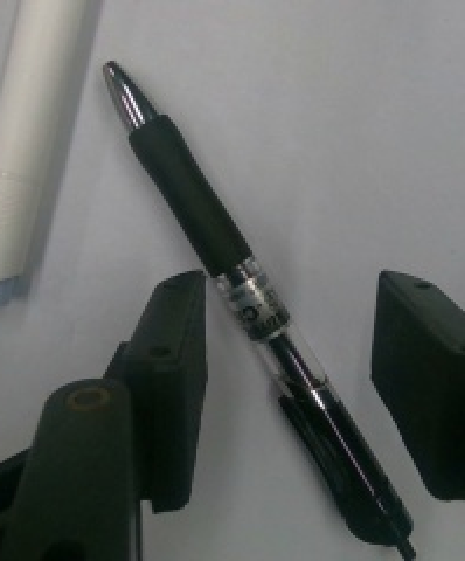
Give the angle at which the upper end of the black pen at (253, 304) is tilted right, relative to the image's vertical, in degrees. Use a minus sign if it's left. -31
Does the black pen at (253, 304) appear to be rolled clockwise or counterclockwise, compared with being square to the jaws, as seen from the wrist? counterclockwise
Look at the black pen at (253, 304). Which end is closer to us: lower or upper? upper
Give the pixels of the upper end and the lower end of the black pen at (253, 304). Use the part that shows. (109, 63) and (407, 560)
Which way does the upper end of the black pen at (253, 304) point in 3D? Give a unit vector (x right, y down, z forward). (-0.51, -0.84, -0.17)
